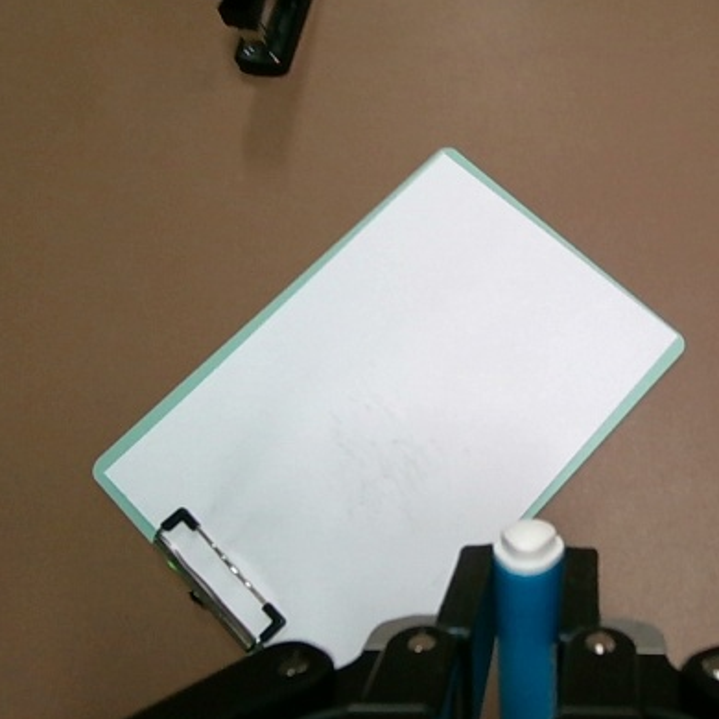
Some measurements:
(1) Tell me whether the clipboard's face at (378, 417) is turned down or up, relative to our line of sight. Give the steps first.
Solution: Normal (right, down, forward): [-0.29, -0.30, -0.91]
Result: Up.
